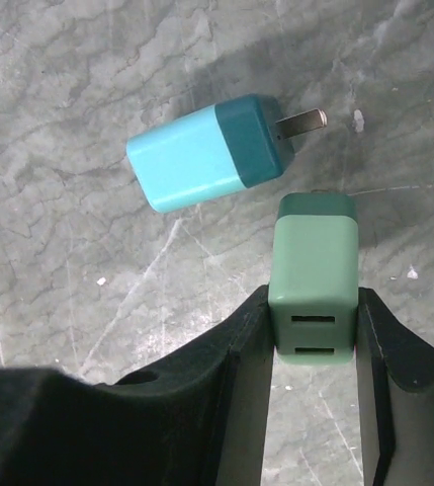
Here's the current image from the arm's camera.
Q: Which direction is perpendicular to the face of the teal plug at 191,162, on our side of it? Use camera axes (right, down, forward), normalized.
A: x=-0.34, y=0.33, z=-0.88
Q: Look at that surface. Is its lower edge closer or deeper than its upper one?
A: deeper
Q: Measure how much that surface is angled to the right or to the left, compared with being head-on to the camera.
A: to the left by 23°
